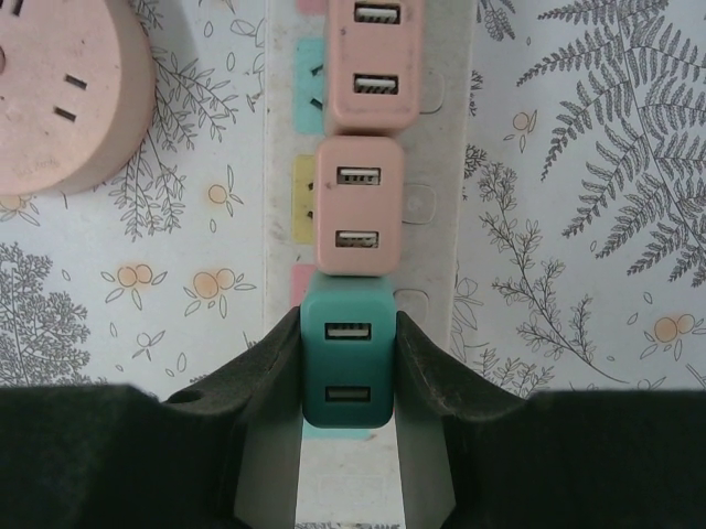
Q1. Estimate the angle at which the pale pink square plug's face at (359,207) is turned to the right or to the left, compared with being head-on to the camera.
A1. left by 2 degrees

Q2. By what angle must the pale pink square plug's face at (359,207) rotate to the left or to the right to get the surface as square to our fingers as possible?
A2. turn it right by 3 degrees

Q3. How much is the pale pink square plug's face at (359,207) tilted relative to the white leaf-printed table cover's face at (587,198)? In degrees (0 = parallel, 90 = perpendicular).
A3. 4 degrees

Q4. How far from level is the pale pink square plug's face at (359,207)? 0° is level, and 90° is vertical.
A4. 4 degrees

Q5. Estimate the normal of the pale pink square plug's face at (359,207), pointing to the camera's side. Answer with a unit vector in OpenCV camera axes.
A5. [-0.05, 0.18, -0.98]

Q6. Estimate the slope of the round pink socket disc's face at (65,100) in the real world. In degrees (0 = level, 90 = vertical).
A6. 0 degrees

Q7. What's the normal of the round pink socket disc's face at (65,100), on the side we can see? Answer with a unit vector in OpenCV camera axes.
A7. [0.02, 0.18, -0.98]

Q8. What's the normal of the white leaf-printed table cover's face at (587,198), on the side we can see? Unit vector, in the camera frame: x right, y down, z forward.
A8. [0.01, 0.19, -0.98]

